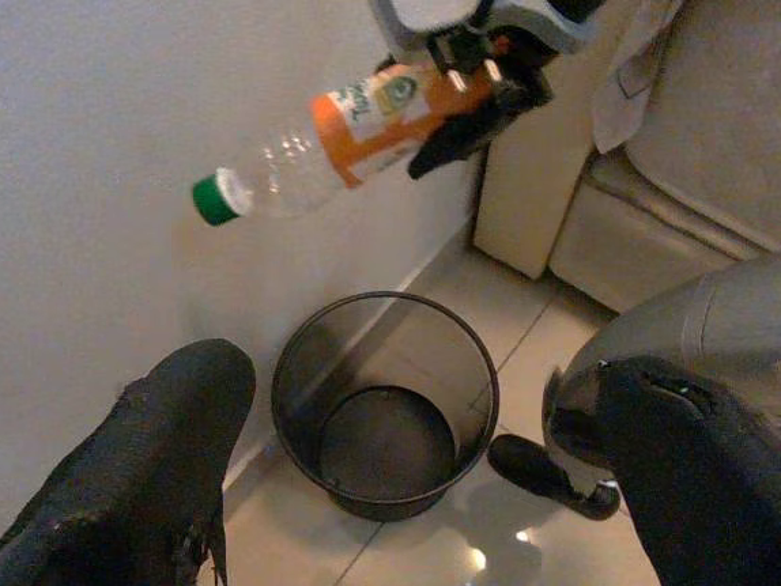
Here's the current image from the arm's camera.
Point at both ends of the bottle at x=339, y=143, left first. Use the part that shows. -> x=204, y=219 and x=482, y=64
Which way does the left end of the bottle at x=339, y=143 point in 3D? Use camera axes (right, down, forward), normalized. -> x=-0.84, y=0.31, z=0.44
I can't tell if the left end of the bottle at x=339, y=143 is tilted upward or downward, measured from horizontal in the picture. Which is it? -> down
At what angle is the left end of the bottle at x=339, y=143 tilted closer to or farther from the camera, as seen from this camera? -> 27° farther
